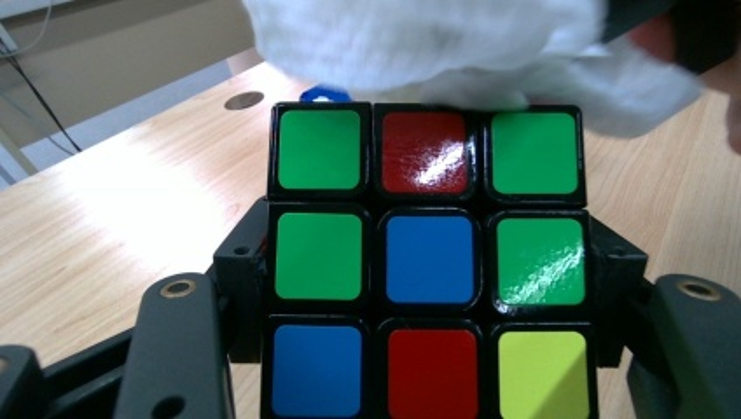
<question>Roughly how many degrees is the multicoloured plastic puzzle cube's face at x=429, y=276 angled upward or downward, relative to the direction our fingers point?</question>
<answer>22 degrees up.</answer>
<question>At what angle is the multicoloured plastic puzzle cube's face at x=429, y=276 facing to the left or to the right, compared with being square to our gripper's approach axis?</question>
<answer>3 degrees left.</answer>
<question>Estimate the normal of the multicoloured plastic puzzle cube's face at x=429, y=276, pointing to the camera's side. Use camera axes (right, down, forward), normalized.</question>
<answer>[-0.05, -0.08, -1.00]</answer>
